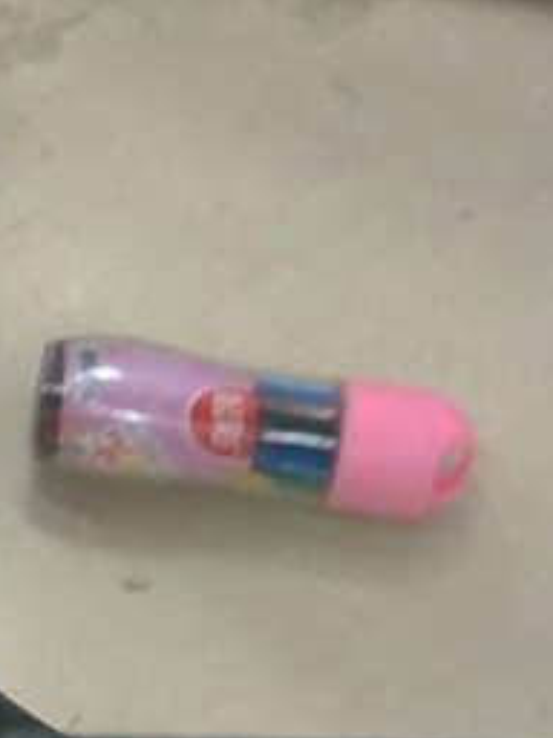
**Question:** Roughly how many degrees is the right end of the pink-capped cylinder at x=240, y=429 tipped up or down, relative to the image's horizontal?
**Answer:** down by 11°

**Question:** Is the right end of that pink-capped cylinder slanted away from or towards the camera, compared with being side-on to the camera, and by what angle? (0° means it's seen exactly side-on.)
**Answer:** away by 6°

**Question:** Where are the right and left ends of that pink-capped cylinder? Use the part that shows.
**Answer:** x=469, y=473 and x=37, y=390

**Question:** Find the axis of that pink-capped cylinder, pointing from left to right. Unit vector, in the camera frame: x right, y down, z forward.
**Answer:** [0.97, 0.19, 0.12]

